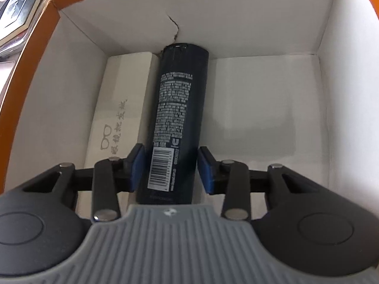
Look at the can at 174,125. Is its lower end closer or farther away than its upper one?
Closer.
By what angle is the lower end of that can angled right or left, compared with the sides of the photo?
Left by 7°.
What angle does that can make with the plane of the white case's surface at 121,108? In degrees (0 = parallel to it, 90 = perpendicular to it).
1°.
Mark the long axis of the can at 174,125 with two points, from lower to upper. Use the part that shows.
163,207 and 185,42
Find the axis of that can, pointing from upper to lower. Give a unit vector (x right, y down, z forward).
(-0.10, 0.97, -0.20)
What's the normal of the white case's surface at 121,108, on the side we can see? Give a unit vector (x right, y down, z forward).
(-0.28, -0.20, -0.94)
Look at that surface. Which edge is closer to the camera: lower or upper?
Lower.
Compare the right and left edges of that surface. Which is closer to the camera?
Right.
